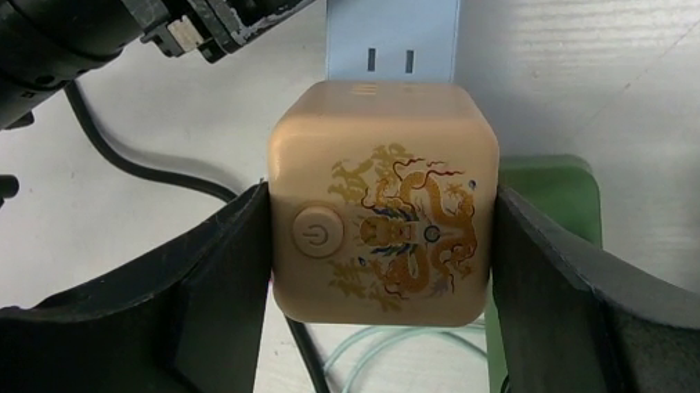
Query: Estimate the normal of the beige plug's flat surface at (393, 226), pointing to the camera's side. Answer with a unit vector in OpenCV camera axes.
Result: [-0.11, 0.35, -0.93]
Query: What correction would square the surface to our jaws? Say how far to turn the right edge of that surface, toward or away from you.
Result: Turn it away from me by 3 degrees
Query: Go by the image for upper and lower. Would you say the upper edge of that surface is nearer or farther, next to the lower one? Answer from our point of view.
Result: Nearer
